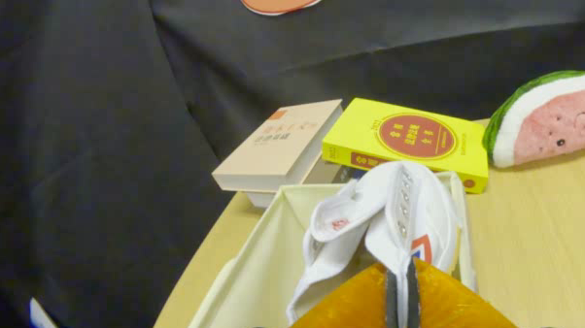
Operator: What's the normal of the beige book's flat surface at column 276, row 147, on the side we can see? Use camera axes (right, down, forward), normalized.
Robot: x=-0.37, y=-0.80, z=-0.47
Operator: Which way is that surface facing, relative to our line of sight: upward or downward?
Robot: up
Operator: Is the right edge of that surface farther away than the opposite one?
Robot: no
